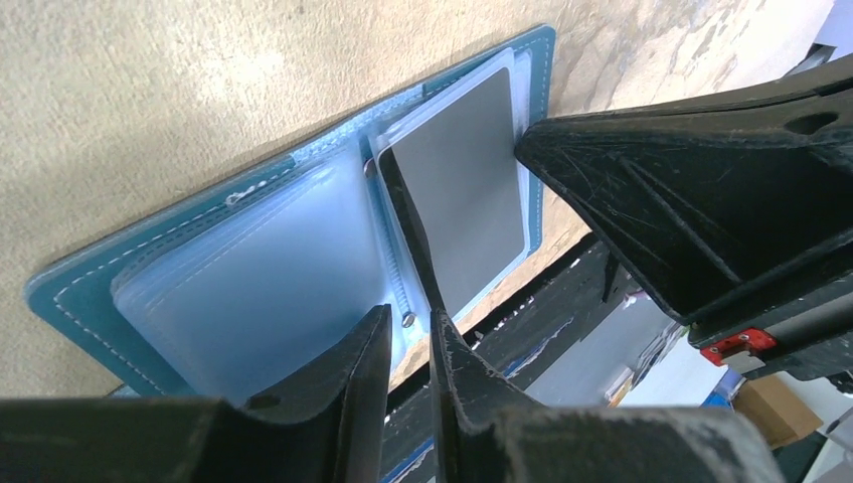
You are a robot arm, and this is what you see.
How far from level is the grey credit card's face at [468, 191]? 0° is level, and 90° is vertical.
5°
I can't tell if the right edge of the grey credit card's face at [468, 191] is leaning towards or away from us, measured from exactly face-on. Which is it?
Away
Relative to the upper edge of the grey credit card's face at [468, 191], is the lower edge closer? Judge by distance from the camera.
No
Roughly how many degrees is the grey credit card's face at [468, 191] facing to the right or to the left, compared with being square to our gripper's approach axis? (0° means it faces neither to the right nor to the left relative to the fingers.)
44° right
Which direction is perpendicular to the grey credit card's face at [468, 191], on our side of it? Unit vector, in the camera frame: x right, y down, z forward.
x=0.67, y=0.40, z=-0.62
